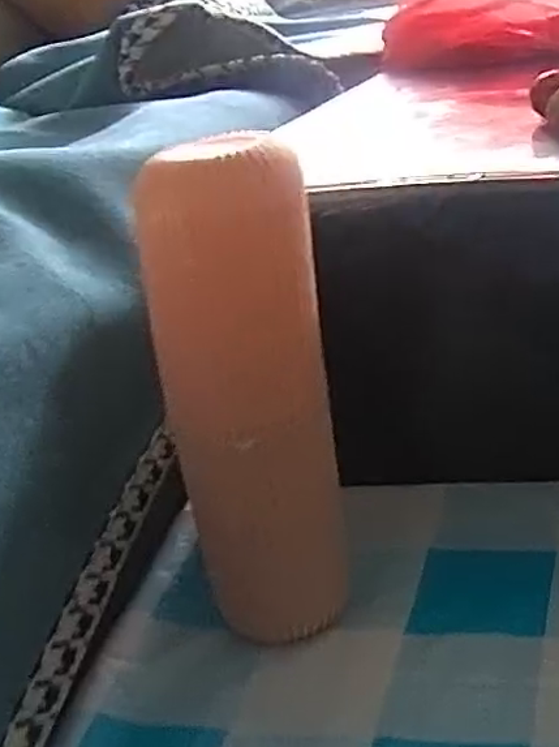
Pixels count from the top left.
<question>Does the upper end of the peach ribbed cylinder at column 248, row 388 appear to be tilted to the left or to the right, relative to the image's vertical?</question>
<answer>Left.</answer>
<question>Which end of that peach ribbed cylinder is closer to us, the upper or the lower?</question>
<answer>Upper.</answer>
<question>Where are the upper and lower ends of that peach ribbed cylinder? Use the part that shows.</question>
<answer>column 212, row 137 and column 302, row 637</answer>
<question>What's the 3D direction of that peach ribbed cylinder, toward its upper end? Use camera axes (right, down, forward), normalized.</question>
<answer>x=-0.17, y=-0.91, z=-0.38</answer>
